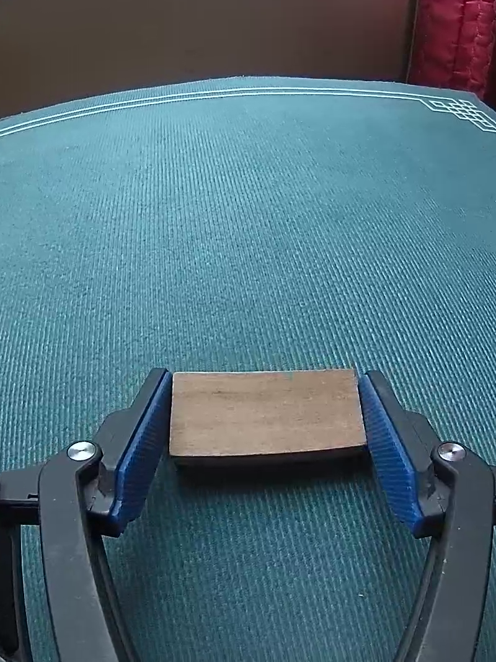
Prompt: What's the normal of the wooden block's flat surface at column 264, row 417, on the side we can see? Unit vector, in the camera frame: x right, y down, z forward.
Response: [0.02, -0.54, -0.84]

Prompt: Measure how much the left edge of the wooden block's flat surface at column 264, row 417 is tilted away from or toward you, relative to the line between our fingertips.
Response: 2 degrees toward

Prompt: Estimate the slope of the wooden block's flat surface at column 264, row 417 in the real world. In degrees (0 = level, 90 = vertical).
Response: 1 degree

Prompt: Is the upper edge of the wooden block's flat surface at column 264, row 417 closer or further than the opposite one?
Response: Further

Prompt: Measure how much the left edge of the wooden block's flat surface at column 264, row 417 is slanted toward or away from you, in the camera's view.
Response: 3 degrees toward

